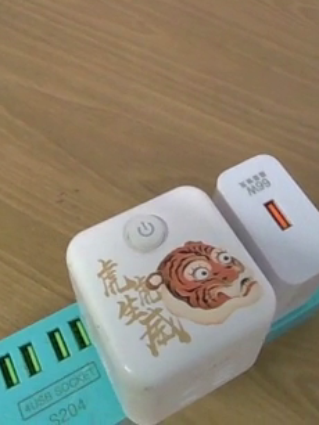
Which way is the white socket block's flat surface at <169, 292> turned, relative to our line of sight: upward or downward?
up

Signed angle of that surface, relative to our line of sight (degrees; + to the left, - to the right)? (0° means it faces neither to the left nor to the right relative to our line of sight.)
-1

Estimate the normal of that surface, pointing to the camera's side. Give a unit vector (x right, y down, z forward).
x=0.00, y=-0.50, z=-0.86

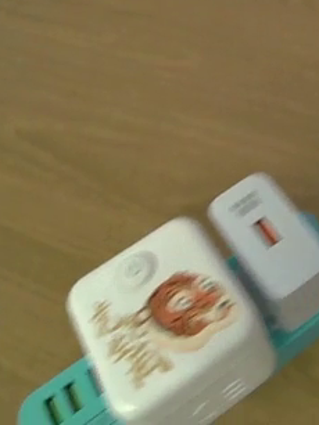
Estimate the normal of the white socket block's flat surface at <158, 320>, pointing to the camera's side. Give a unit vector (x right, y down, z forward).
x=-0.29, y=-0.48, z=-0.83

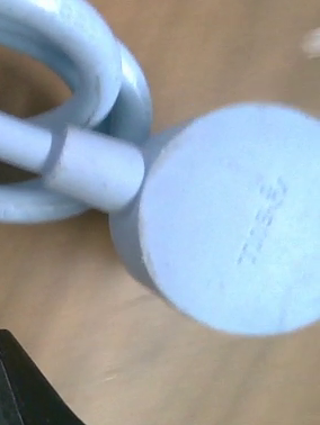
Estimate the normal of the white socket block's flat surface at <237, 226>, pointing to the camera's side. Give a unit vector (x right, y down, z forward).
x=0.41, y=0.09, z=-0.91

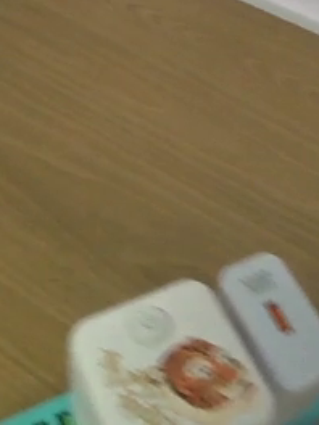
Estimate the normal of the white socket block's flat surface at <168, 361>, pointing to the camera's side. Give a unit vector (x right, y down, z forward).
x=0.07, y=-0.61, z=-0.79

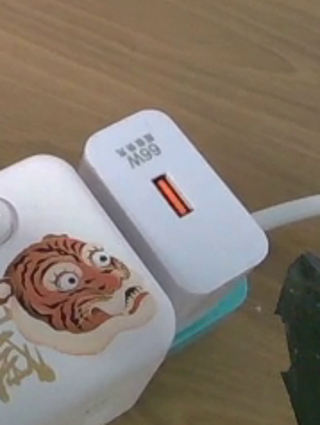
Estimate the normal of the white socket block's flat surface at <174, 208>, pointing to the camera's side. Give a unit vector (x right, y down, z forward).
x=0.26, y=-0.41, z=-0.88

